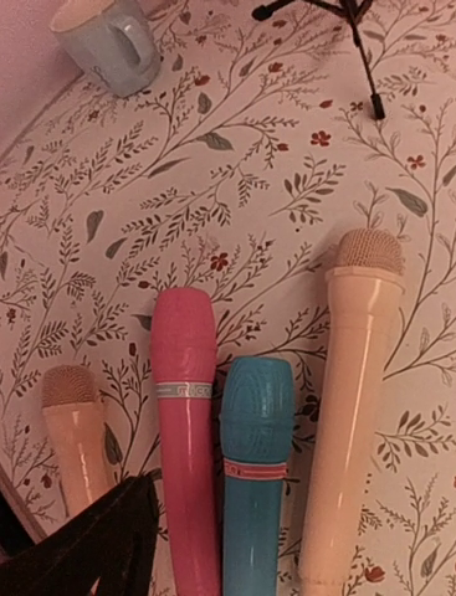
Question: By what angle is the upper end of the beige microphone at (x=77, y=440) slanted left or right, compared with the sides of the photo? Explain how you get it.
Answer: Ends: upper (x=67, y=365); lower (x=92, y=514)
Result: left by 9 degrees

